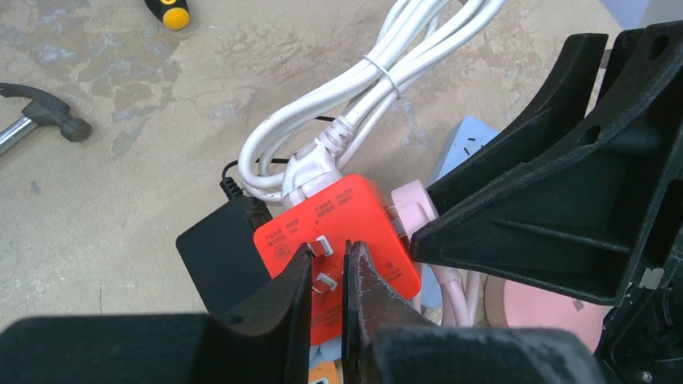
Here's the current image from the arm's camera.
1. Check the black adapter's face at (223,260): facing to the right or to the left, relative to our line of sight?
left
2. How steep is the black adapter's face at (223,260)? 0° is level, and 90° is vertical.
27 degrees
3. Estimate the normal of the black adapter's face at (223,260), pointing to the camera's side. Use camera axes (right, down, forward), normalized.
(-0.24, -0.15, -0.96)
